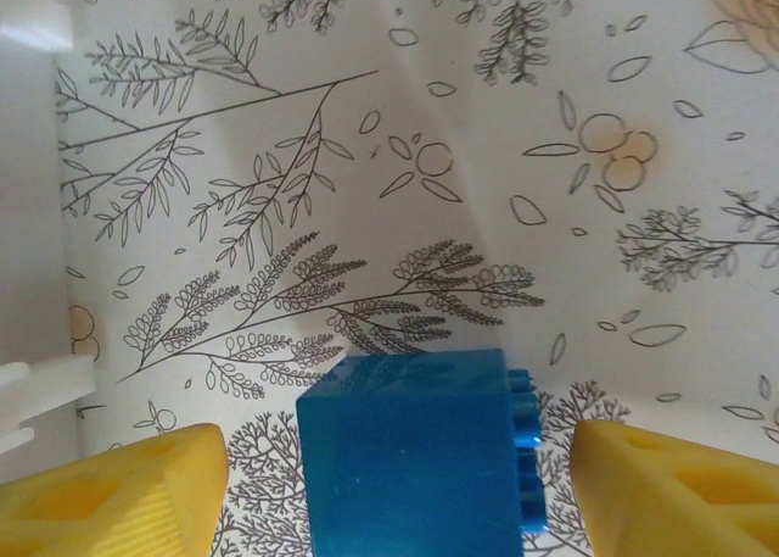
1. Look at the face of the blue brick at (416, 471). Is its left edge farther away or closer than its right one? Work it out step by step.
Normal (right, down, forward): [-0.20, 0.08, -0.98]
Result: farther away
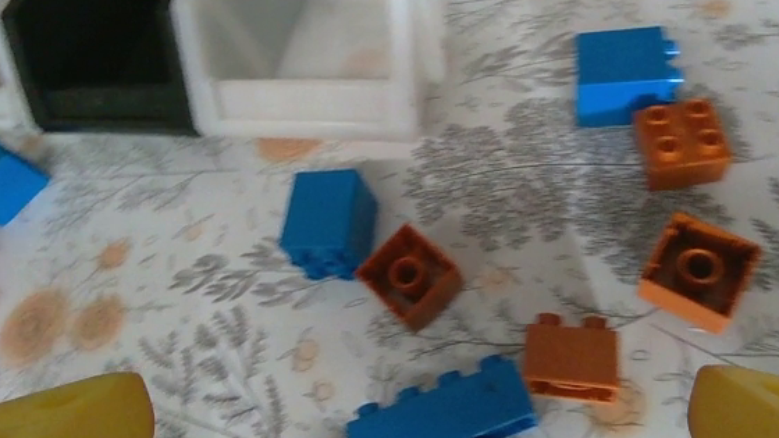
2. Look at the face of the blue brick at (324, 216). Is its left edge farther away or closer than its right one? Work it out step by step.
Normal (right, down, forward): [-0.29, -0.45, -0.85]
Result: farther away
